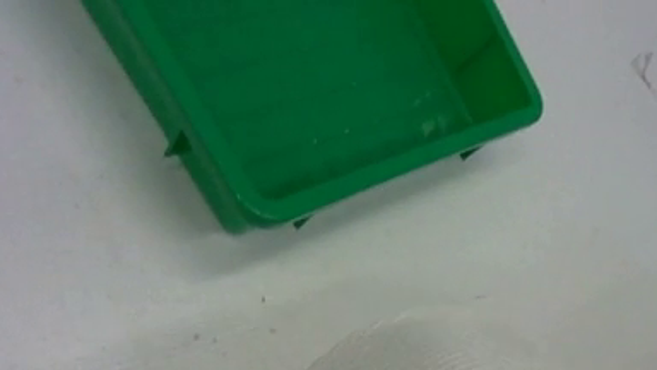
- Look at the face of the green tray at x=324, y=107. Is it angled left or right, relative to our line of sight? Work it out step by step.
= Normal (right, down, forward): (0.41, -0.42, -0.81)
Result: Right
